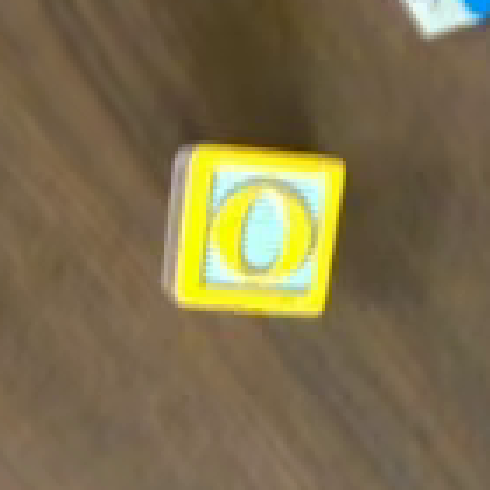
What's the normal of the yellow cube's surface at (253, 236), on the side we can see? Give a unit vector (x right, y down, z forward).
(0.16, 0.10, -0.98)
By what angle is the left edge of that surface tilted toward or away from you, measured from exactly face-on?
toward by 10°
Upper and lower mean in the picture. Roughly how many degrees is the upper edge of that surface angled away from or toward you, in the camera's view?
toward by 5°
